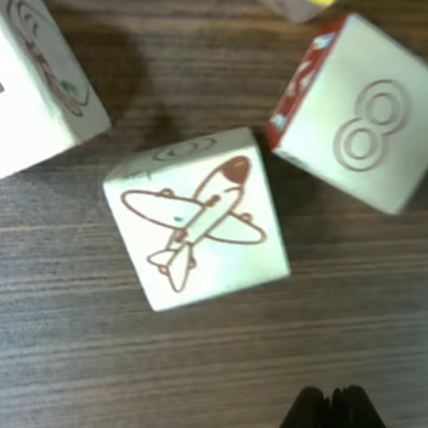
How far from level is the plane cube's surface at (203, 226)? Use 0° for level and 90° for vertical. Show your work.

Normal (right, down, forward): [-0.03, 0.28, -0.96]
Up: [-0.03, 0.29, -0.96]
Result: 0°.

